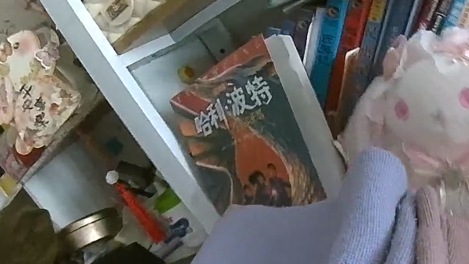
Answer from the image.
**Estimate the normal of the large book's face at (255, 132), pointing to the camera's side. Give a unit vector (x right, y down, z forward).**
(-0.68, 0.25, -0.69)

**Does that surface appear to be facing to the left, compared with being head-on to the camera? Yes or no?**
yes

